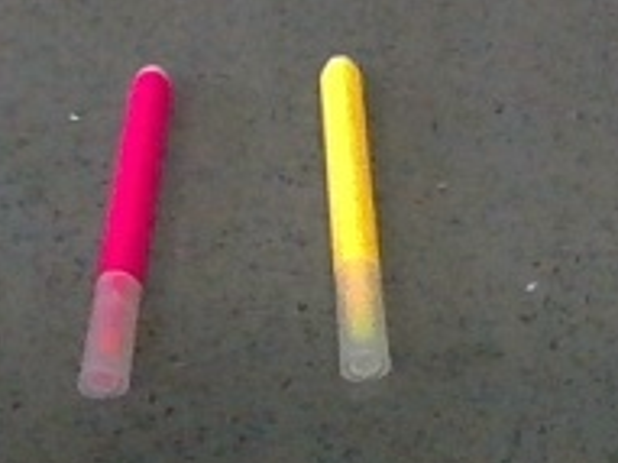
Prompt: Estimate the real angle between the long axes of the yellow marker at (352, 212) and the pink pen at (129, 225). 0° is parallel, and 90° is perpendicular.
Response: 3 degrees.

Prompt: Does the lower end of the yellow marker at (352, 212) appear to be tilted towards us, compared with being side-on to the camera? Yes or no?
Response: Yes.

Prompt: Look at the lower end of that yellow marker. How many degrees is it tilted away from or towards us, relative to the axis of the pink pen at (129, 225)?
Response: 1 degree away from us.

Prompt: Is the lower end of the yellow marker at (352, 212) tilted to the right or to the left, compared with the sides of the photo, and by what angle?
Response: 5 degrees to the right.

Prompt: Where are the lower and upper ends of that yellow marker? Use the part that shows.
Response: (367, 379) and (338, 56)

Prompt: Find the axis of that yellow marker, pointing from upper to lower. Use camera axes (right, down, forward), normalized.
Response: [0.05, 0.79, -0.61]

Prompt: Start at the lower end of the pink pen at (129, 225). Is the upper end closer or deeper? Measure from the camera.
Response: Deeper.

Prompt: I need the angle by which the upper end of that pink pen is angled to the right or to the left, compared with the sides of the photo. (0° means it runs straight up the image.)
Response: 9 degrees to the right.

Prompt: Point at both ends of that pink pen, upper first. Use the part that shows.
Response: (153, 65) and (102, 397)

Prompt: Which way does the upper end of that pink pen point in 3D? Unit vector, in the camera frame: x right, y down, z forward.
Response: [0.00, -0.79, 0.62]

